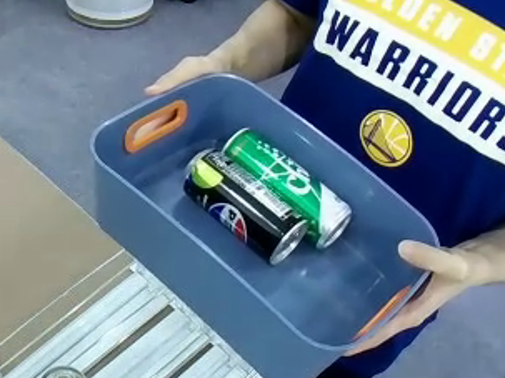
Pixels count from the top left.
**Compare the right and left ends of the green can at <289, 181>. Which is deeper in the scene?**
the left end

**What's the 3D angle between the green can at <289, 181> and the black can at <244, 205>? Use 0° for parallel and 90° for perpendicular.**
5°

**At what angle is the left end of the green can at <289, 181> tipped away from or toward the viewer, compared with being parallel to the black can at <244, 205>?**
5° toward the viewer

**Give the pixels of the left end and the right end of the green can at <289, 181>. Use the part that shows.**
<233, 135> and <344, 229>

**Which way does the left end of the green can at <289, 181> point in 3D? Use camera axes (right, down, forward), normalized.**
x=-0.74, y=-0.63, z=0.24

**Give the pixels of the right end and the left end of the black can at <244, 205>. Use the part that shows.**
<295, 247> and <191, 164>

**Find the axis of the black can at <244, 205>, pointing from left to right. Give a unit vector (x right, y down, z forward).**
x=0.74, y=0.59, z=-0.32

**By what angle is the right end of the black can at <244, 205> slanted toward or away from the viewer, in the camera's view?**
19° toward the viewer

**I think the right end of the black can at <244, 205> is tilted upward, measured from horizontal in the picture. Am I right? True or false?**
false

